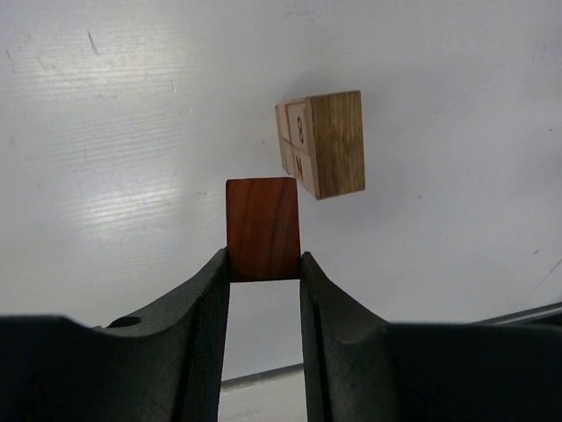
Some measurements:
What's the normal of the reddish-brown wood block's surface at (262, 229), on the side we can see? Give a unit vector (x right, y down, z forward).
(0.07, -0.04, -1.00)
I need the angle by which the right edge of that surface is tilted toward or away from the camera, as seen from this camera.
away from the camera by 1°
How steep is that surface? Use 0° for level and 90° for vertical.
23°
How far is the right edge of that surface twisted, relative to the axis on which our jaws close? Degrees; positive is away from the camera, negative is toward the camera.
4
